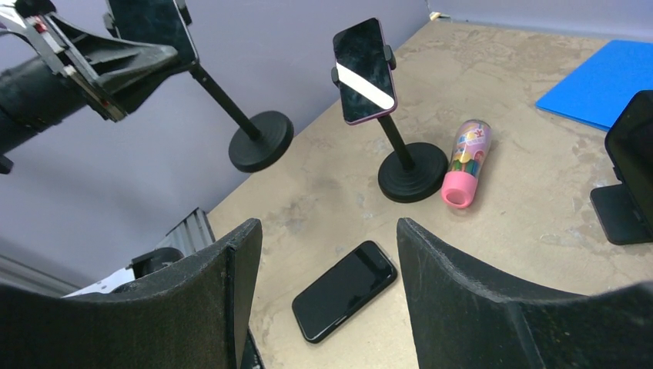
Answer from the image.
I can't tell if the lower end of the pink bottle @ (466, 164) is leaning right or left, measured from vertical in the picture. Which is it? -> Left
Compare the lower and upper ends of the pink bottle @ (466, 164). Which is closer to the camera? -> Lower
